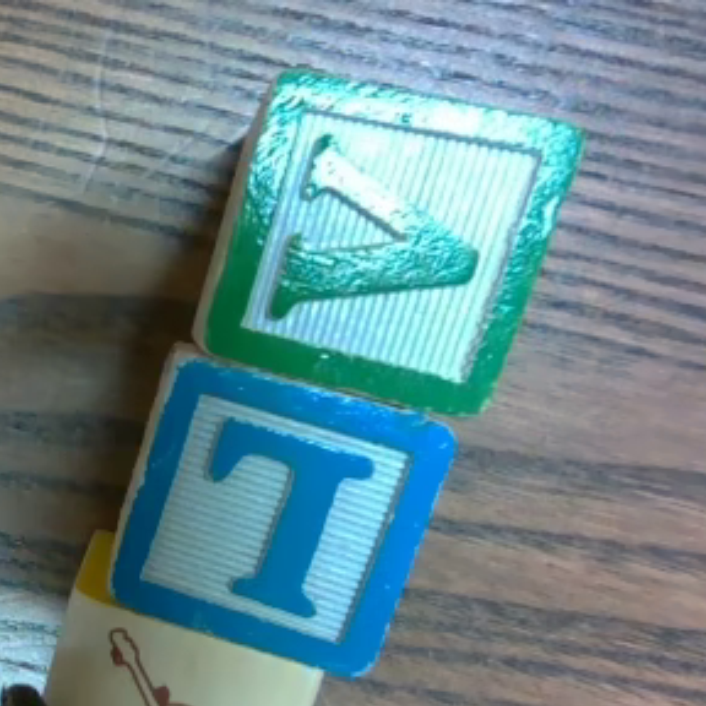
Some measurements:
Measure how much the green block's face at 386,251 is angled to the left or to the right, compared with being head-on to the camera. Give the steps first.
Normal (right, down, forward): (0.20, 0.04, -0.98)
Result: 14 deg right
